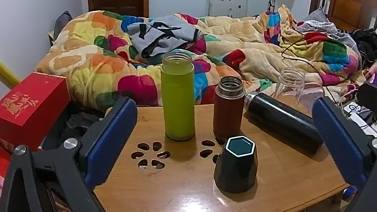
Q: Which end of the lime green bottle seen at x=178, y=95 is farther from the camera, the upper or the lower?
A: Lower
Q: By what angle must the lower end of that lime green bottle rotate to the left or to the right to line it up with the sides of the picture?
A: Turn it 3 degrees left
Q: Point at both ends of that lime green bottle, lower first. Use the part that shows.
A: x=181, y=140 and x=177, y=50
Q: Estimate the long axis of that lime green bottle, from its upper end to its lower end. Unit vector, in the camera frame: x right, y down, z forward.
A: x=0.01, y=0.82, z=0.58
